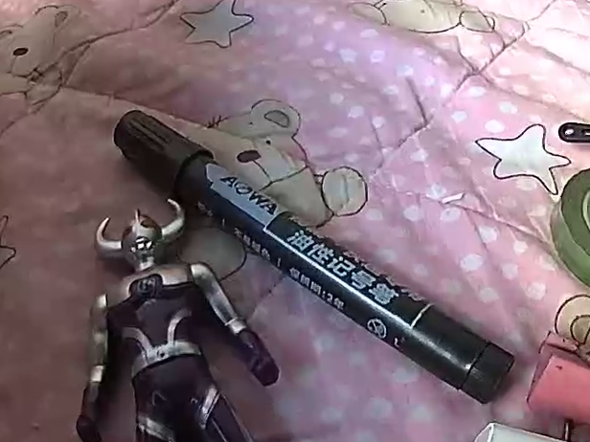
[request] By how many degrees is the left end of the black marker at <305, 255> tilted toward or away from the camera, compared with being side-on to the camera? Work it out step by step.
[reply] Ends: left <118, 121>; right <501, 383>
Axis, right to left (right, down, forward): [-0.75, -0.49, 0.45]
Result: 28 degrees away.
